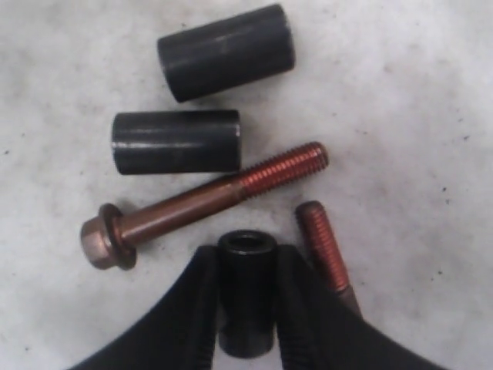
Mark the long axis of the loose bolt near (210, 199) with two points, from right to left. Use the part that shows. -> (326, 151) and (83, 251)
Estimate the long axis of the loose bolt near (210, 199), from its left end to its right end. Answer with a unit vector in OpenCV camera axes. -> (0.93, -0.38, 0.03)
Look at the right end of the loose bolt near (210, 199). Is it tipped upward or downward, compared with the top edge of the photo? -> Upward
